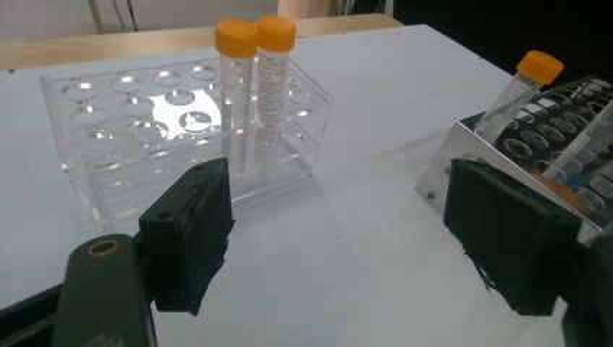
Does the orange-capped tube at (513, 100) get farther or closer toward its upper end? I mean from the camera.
closer
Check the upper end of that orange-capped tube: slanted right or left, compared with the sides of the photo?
right
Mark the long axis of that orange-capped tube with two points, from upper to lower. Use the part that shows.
(549, 55) and (481, 138)
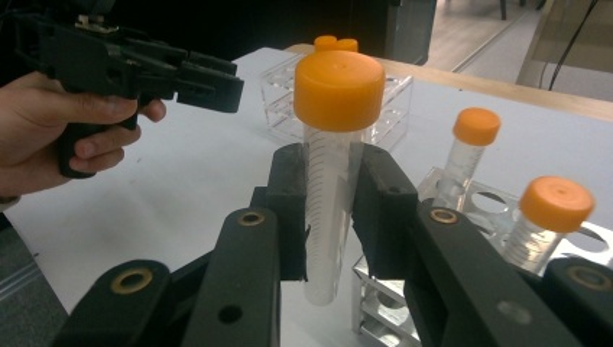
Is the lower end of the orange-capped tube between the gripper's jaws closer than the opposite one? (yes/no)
no
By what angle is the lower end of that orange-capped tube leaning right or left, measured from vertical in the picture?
left by 4 degrees
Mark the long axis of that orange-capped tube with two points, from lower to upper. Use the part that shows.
(320, 305) and (339, 51)
